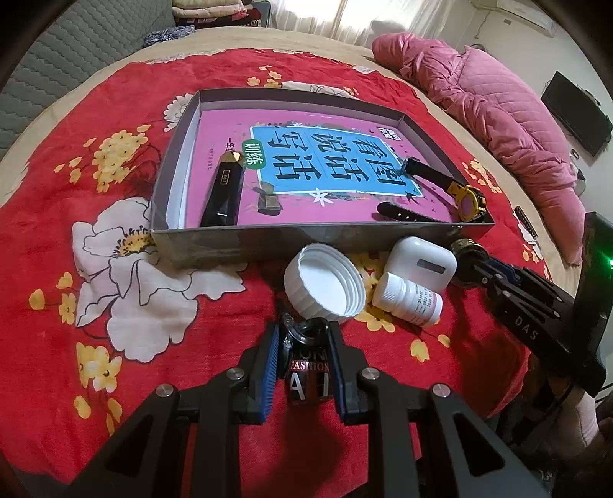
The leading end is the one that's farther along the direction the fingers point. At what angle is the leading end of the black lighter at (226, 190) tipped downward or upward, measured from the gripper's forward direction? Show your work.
Ends: upper (236, 151); lower (218, 230)
Axis, lower to upper (right, down, forward): [-0.03, -0.88, 0.48]
Fingers: [-0.02, -0.18, 0.98]
Result: 51 deg upward
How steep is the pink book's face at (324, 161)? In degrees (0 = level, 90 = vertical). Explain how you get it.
Normal (right, down, forward): [0.22, -0.54, -0.81]
Up: [0.25, -0.52, -0.82]
Result: 2 deg
